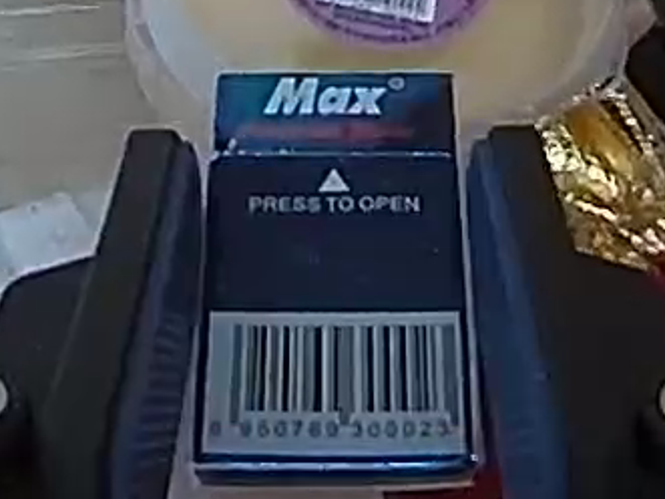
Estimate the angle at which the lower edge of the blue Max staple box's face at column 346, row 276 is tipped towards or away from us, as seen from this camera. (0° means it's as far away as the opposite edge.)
towards by 29 degrees
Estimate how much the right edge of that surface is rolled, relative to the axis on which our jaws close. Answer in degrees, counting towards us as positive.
2
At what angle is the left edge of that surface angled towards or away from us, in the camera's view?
away by 1 degree
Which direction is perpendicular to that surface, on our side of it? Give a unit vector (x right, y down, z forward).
[-0.03, -0.51, -0.86]
